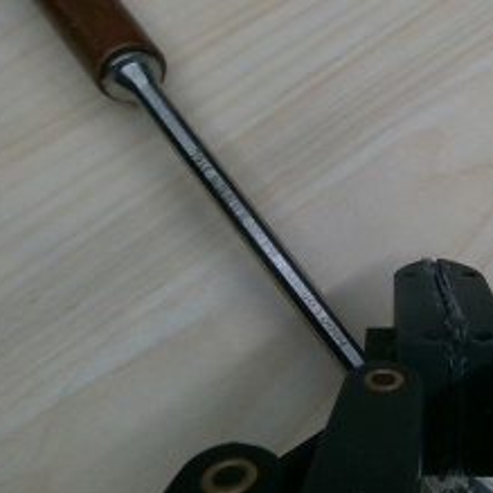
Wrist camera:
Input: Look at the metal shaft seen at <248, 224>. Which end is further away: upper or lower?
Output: the upper end
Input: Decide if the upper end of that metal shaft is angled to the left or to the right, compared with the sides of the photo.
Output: to the left
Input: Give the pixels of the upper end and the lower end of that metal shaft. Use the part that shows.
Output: <119, 56> and <358, 366>
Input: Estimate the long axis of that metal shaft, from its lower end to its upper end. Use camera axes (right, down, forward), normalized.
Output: (-0.56, -0.77, 0.30)
